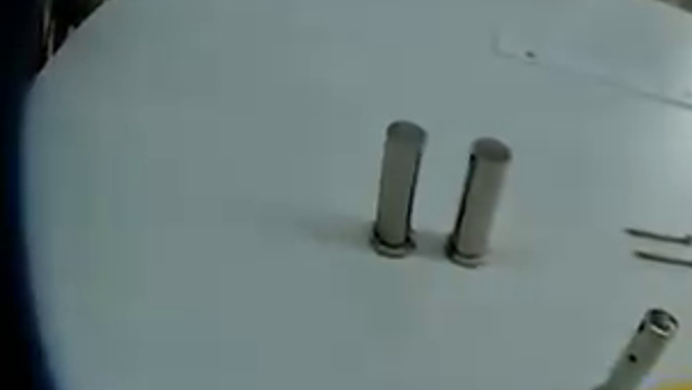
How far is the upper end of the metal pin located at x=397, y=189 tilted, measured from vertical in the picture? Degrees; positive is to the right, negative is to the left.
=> 7
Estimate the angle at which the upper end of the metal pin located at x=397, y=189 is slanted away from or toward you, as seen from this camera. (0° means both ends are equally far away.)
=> 39° toward
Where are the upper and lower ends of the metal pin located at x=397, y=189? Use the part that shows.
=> x=408, y=122 and x=391, y=256
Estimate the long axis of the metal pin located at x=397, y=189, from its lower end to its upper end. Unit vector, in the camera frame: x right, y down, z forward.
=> (0.05, -0.77, -0.64)
